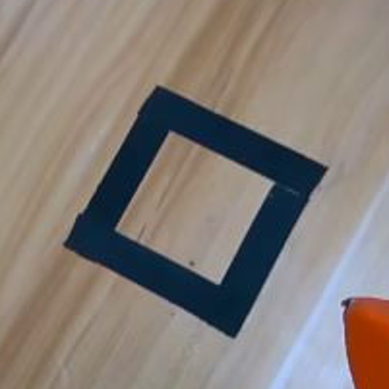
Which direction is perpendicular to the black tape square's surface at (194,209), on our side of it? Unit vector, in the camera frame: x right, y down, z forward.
[-0.03, -0.29, -0.96]
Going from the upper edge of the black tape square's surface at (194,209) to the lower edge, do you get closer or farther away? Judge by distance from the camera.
Closer
